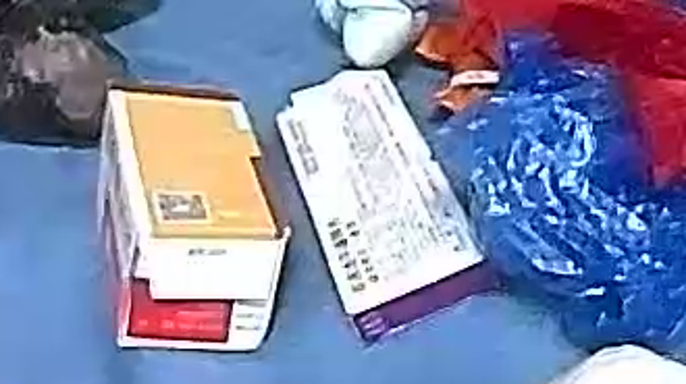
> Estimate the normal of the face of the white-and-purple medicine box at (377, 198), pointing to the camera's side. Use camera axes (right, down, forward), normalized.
x=-0.40, y=-0.60, z=-0.69
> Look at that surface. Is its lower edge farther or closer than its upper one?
closer
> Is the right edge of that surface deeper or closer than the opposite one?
closer
